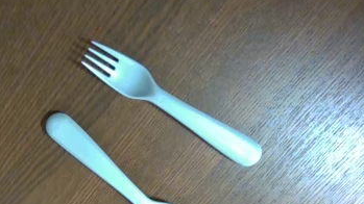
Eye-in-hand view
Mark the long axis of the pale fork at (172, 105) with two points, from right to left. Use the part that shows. (258, 160) and (86, 51)
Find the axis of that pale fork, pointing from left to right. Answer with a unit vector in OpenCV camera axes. (0.81, 0.53, 0.25)
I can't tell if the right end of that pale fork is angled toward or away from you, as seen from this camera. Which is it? Away.
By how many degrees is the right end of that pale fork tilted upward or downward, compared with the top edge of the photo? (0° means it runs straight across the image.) 32 degrees down.
